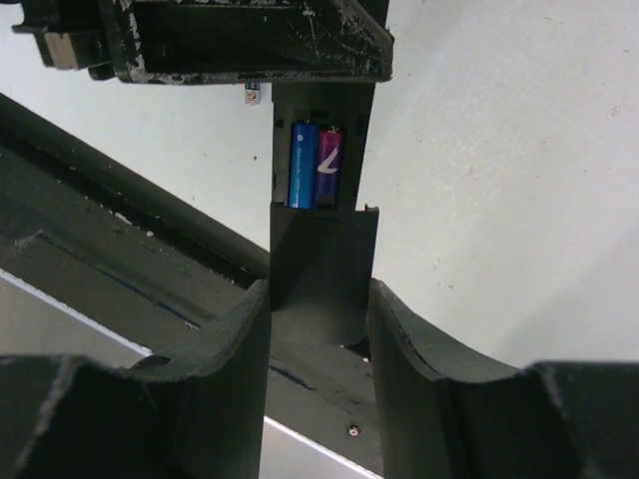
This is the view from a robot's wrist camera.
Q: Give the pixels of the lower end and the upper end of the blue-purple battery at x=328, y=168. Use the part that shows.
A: x=324, y=207 and x=331, y=129
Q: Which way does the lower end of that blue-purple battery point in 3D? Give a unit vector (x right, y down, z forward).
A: [-0.08, 0.95, 0.32]
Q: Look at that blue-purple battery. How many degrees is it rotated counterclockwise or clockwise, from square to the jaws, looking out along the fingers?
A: 6° CW
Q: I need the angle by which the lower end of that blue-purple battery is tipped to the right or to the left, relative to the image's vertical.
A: 5° left
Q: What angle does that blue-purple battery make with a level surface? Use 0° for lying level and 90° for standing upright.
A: 6°
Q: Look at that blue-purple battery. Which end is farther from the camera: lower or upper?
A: lower
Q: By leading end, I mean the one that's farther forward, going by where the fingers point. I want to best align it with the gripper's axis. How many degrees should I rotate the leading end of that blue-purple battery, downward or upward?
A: turn it 58° down
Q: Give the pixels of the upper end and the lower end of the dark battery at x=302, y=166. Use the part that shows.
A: x=305, y=123 and x=299, y=207
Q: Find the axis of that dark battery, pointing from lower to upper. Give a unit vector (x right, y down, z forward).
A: [0.09, -0.95, -0.30]
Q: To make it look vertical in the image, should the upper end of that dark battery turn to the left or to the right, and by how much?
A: turn it 4° left
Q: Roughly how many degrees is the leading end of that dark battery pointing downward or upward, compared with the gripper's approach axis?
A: 57° up
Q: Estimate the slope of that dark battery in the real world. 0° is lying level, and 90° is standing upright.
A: 6°
